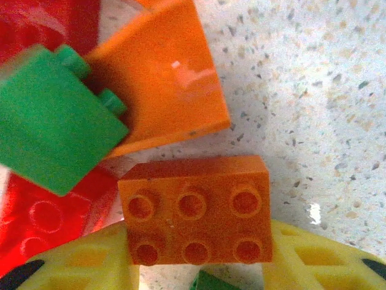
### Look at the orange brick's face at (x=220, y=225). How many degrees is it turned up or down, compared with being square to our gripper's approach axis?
17° up

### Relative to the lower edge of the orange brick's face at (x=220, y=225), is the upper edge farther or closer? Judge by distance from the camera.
closer

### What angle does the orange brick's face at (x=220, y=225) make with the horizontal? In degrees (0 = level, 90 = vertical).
3°

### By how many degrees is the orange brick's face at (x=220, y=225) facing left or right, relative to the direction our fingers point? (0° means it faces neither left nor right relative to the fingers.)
5° left

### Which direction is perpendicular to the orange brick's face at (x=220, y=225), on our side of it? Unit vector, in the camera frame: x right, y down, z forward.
(-0.11, 0.15, -0.98)

